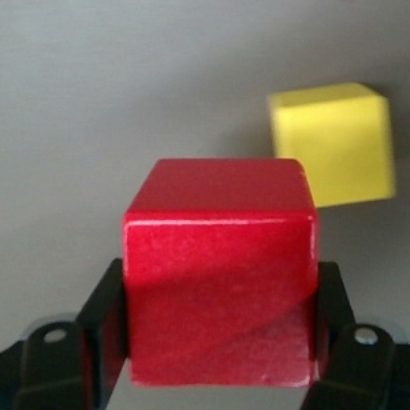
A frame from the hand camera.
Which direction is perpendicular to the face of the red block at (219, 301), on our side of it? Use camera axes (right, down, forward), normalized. (-0.10, 0.32, -0.94)
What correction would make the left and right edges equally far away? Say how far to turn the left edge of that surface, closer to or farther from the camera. turn it closer to the camera by 5 degrees
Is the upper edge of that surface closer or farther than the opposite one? closer
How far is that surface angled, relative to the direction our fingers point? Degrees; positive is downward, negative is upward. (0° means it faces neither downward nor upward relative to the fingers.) 1
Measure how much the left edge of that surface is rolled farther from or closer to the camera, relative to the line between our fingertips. 0 degrees
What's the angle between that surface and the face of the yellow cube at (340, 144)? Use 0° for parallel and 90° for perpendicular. 5 degrees
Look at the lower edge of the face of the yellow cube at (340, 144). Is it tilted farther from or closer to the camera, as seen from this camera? farther
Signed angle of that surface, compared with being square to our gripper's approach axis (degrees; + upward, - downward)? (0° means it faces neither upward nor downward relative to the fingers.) -6
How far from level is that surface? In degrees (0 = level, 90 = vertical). 3 degrees
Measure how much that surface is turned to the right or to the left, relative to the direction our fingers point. right by 2 degrees
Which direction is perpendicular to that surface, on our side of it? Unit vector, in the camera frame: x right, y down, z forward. (-0.06, 0.39, -0.92)
